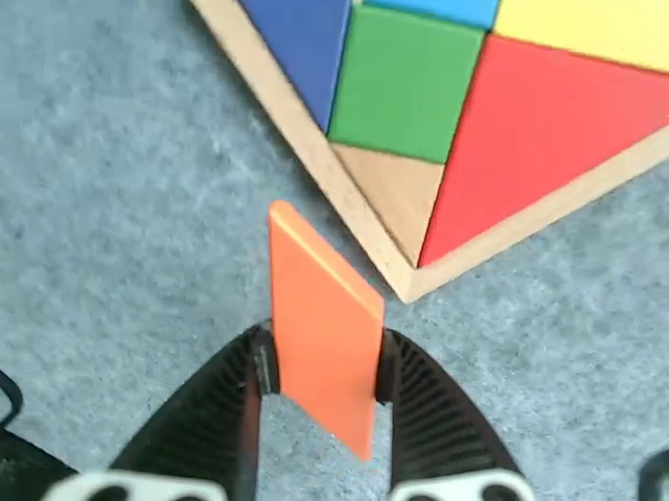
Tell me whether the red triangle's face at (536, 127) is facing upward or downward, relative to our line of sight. Down
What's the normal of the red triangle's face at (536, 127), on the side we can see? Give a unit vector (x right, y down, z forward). [-0.03, 0.43, -0.90]
